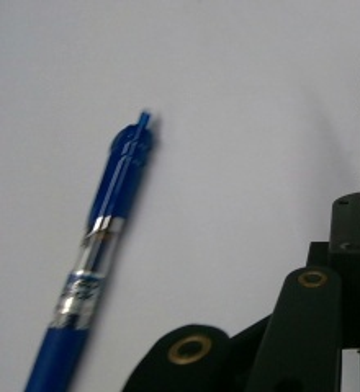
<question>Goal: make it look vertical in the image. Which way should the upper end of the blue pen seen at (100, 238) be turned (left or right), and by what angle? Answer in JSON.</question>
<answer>{"turn": "left", "degrees": 20}</answer>
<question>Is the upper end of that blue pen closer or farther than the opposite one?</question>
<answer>Farther.</answer>
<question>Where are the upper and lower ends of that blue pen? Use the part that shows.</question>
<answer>(145, 112) and (45, 391)</answer>
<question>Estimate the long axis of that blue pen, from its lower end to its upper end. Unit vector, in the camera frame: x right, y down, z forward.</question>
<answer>x=0.24, y=-0.93, z=0.29</answer>
